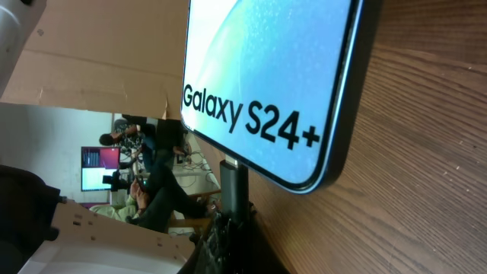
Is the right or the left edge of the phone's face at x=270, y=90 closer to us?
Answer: right
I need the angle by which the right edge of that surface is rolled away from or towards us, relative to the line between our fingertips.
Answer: 52 deg towards
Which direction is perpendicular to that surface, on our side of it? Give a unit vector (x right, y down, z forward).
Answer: [-0.78, 0.01, -0.62]
